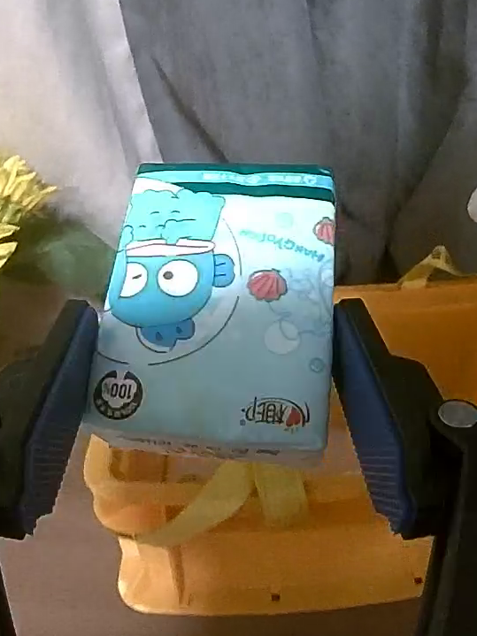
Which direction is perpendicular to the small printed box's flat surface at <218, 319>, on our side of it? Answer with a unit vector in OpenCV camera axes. [-0.03, -0.36, -0.93]
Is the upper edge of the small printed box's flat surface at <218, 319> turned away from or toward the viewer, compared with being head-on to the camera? Away
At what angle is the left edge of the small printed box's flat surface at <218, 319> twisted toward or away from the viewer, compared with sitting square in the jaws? 5 degrees away
